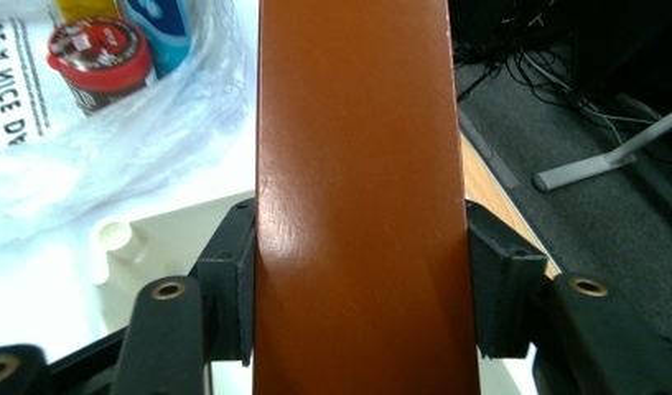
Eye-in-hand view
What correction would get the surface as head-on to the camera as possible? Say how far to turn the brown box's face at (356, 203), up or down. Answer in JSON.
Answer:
{"turn": "down", "degrees": 8}
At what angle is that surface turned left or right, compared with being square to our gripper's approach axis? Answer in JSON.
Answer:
{"direction": "right", "degrees": 1}
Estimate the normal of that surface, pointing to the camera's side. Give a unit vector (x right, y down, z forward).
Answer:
(0.06, -0.15, -0.99)
